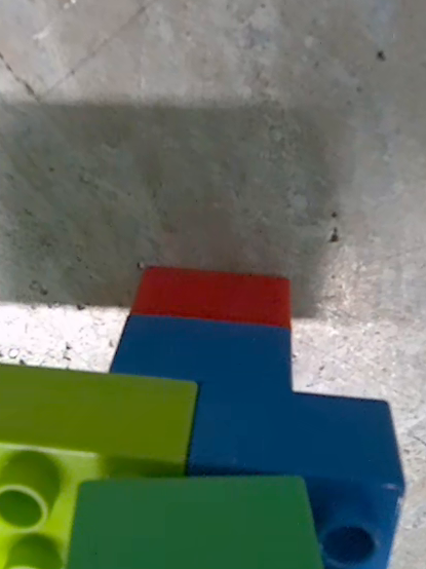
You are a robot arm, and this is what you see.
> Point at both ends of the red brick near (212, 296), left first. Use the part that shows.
(132, 289) and (293, 303)
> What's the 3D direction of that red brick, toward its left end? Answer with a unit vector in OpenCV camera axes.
x=-1.00, y=-0.08, z=0.01
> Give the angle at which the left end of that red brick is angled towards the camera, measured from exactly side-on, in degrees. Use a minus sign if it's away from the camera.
-1
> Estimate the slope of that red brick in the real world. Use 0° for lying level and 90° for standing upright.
3 degrees
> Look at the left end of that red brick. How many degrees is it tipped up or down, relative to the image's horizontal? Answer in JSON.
{"direction": "up", "degrees": 5}
